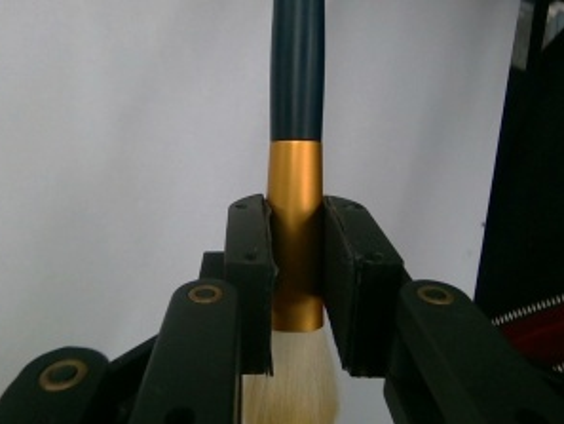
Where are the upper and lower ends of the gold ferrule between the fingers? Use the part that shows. (297, 140) and (297, 331)
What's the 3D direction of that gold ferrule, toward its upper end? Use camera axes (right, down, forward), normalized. x=-0.01, y=-0.99, z=-0.11
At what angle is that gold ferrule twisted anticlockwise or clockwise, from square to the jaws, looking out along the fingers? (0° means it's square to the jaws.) 1 degree anticlockwise
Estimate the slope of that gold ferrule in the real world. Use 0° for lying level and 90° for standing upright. 20 degrees
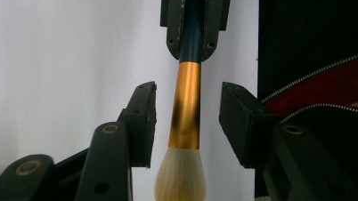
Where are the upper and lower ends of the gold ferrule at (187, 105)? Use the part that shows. (190, 61) and (183, 148)
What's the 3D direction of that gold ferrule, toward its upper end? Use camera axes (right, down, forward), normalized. x=0.09, y=-0.99, z=0.11
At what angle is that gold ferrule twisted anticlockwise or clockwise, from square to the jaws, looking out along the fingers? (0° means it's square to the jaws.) 6 degrees clockwise
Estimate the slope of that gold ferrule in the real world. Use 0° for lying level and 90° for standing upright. 9 degrees
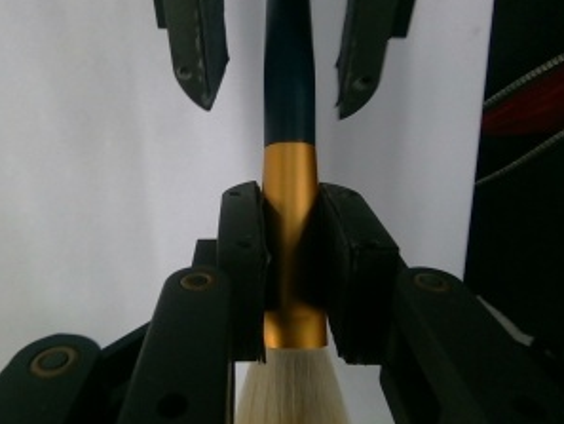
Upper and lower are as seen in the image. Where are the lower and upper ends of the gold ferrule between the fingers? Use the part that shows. (292, 347) and (288, 142)
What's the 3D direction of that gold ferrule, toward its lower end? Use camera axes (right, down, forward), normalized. x=0.02, y=1.00, z=-0.09
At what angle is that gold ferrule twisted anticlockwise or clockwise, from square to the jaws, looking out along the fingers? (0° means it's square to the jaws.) 1 degree anticlockwise
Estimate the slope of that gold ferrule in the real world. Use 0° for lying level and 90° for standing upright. 24 degrees
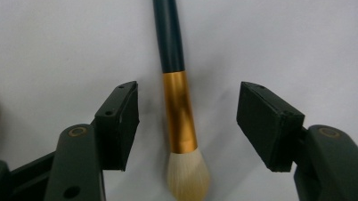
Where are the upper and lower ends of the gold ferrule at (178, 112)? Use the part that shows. (174, 72) and (184, 152)
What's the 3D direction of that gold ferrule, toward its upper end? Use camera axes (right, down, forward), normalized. x=-0.12, y=-0.96, z=-0.24
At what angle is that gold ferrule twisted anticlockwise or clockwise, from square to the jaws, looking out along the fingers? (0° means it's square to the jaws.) 7 degrees anticlockwise
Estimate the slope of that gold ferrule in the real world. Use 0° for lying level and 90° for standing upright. 1 degree
